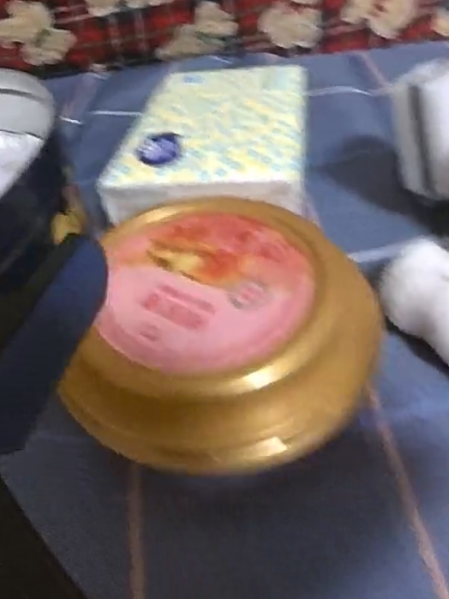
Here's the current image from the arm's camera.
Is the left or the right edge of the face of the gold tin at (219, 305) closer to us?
right
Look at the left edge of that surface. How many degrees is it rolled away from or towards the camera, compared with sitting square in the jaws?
2° away
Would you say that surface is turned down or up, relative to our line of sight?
up
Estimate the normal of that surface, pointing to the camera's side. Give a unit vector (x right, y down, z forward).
x=-0.13, y=-0.66, z=-0.74
